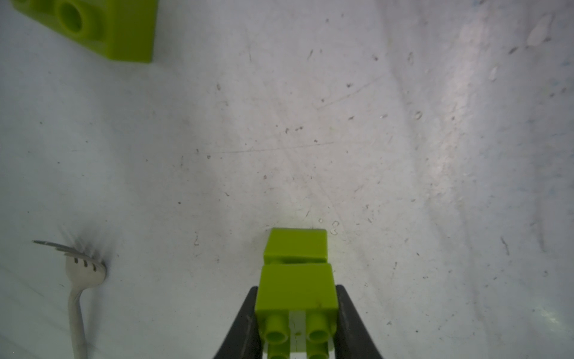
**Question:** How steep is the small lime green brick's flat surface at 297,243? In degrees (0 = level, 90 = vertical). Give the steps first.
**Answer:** Normal (right, down, forward): (0.00, -0.88, -0.48)
Up: (-0.11, 0.43, -0.90)
Result: 87°

